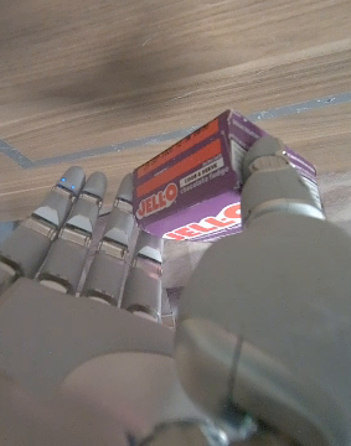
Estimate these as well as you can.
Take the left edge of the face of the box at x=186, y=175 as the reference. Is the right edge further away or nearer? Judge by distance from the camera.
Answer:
Nearer
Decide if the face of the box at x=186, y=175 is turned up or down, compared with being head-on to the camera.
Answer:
Up
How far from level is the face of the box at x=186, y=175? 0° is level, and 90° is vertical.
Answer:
80 degrees
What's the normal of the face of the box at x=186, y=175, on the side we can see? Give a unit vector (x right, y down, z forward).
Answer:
x=-0.66, y=-0.22, z=-0.72
